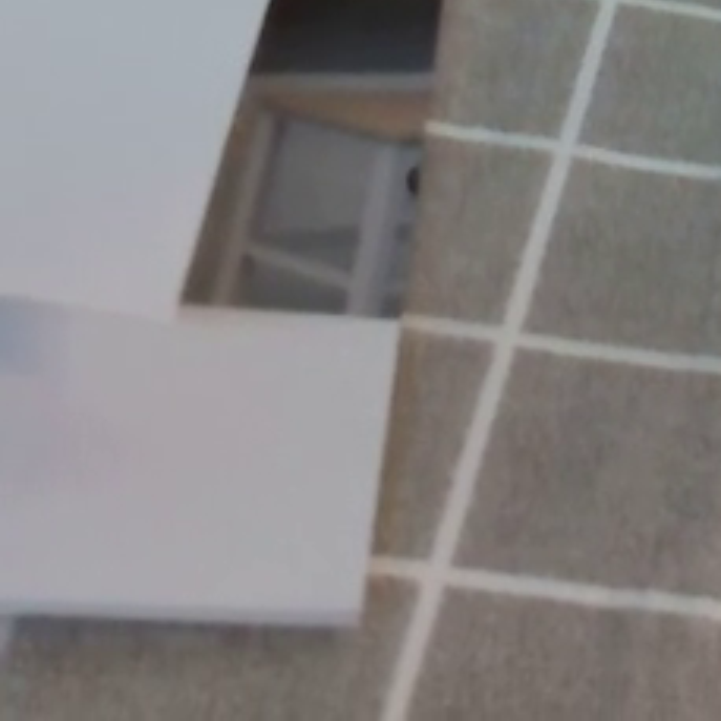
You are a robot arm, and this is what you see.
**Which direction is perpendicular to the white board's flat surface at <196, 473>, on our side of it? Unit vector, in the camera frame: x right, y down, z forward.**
(0.02, -0.58, -0.81)

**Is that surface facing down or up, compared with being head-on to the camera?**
up

